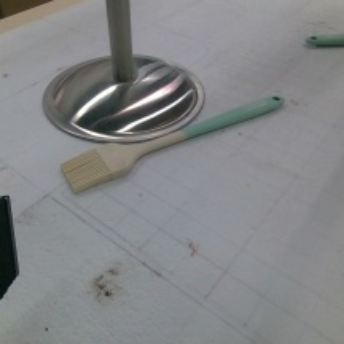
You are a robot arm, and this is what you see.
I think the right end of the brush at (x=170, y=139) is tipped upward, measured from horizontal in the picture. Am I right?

yes

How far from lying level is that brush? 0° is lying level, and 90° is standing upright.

0 degrees

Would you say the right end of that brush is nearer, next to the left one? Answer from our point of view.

no

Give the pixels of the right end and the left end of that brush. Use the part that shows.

(x=283, y=99) and (x=64, y=177)

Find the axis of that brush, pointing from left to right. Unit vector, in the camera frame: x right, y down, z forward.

x=0.85, y=-0.34, z=0.40

